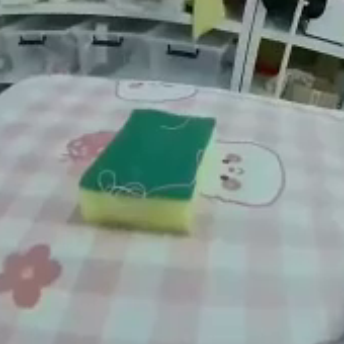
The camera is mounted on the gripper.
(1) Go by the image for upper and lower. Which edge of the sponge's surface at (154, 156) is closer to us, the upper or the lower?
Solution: Lower
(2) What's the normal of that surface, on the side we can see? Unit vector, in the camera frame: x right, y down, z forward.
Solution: x=-0.02, y=-0.81, z=-0.58
